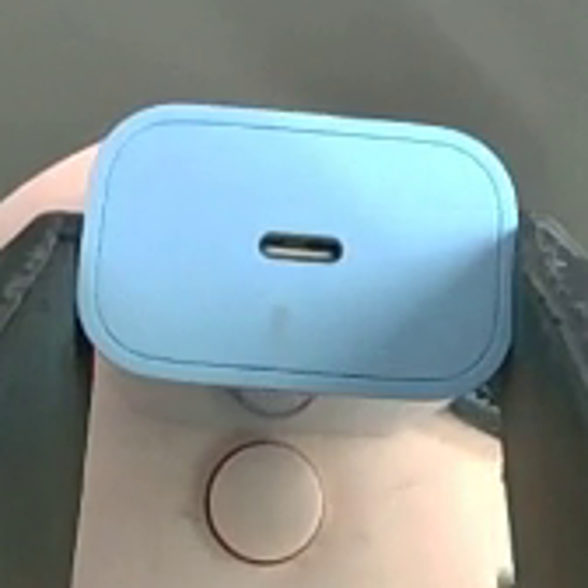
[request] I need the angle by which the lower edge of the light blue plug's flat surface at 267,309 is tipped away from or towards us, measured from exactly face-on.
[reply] Towards by 2 deg
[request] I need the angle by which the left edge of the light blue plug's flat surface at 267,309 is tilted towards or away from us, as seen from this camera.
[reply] Away by 1 deg
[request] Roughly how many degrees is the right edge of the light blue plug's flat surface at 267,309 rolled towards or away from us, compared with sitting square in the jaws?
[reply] Away by 1 deg
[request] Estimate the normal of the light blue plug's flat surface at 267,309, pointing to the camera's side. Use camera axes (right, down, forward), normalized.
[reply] [0.01, -0.05, -1.00]
